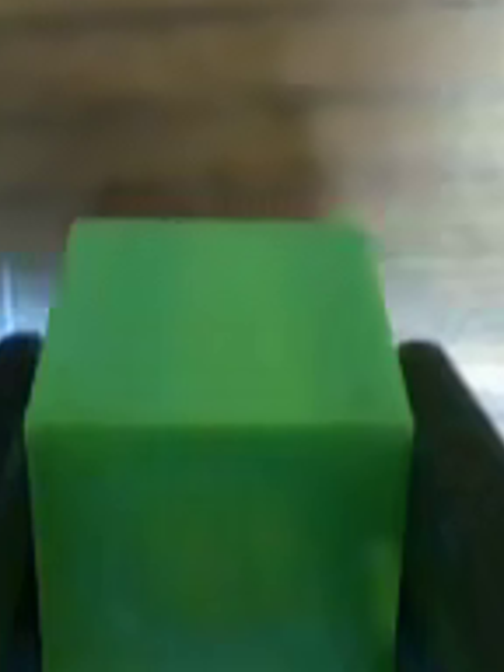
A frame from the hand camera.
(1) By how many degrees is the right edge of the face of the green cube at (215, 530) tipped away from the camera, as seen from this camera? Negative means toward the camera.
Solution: 2
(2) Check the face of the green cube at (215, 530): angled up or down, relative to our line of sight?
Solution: down
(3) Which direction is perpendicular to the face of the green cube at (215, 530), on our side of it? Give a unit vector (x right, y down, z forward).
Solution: [0.05, 0.45, -0.89]
